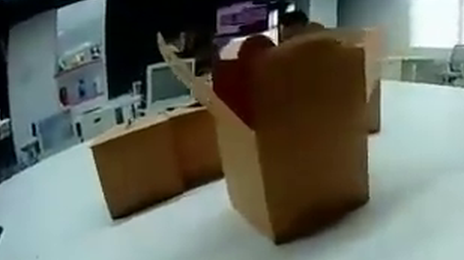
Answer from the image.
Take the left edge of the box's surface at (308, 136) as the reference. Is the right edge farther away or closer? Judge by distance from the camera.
Farther away
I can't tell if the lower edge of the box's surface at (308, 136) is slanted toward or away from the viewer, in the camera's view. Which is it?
Away
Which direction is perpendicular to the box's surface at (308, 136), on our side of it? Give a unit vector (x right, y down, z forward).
(0.32, 0.14, -0.94)
